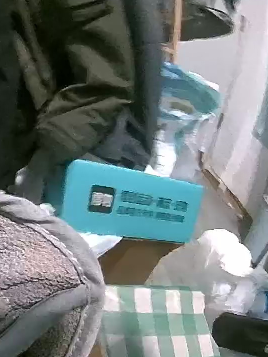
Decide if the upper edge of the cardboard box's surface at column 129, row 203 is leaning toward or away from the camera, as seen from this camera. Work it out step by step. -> Normal (right, down, forward): x=0.52, y=0.24, z=-0.82
Result: Toward.
